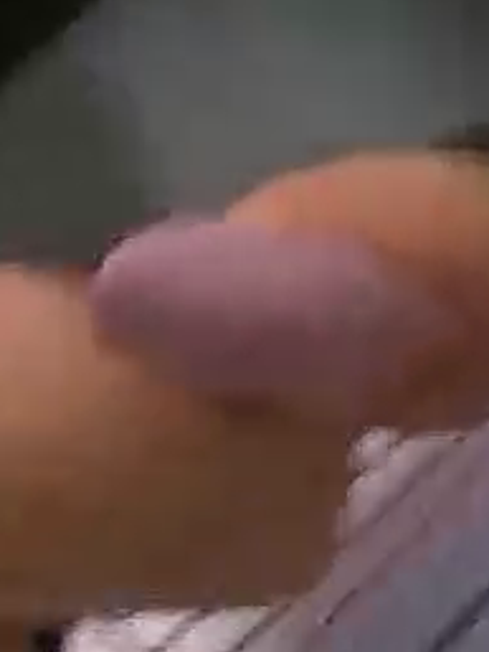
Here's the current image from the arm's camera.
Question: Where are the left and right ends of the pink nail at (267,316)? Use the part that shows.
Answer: (92,279) and (445,353)

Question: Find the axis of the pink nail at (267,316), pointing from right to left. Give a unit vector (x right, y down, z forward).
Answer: (-0.98, -0.19, -0.09)

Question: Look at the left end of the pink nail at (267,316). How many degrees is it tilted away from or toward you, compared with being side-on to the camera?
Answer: Toward by 6°

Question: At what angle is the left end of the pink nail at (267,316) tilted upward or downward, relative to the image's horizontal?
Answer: Up by 12°

